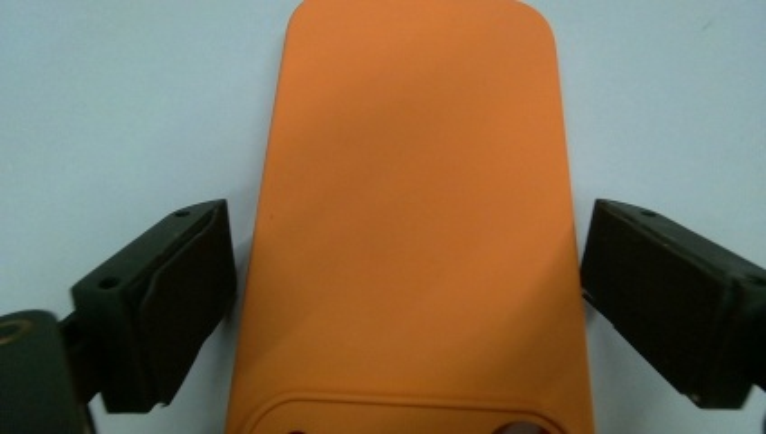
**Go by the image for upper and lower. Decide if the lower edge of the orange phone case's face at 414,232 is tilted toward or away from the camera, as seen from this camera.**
toward

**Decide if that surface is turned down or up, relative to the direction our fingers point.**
up

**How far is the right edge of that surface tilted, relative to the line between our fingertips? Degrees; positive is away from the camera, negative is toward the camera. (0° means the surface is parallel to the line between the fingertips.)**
0

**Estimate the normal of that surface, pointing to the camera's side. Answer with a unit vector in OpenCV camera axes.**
x=0.01, y=-0.30, z=-0.96

